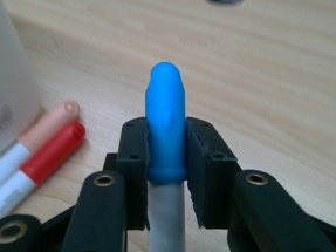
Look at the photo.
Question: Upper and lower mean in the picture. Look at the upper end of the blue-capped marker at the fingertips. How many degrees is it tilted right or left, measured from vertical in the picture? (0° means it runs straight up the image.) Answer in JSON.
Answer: {"direction": "none", "degrees": 0}

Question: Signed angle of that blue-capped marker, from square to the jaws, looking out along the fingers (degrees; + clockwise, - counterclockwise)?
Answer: 2

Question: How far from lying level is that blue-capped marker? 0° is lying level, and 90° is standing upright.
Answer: 17 degrees

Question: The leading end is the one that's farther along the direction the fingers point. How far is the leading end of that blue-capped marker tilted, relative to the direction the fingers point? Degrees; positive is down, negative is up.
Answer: -54

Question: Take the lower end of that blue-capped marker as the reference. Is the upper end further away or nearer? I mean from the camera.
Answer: further away

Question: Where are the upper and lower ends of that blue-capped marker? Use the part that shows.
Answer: (167, 62) and (166, 182)

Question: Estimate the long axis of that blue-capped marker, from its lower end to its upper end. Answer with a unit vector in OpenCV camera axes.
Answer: x=0.01, y=-0.95, z=0.30

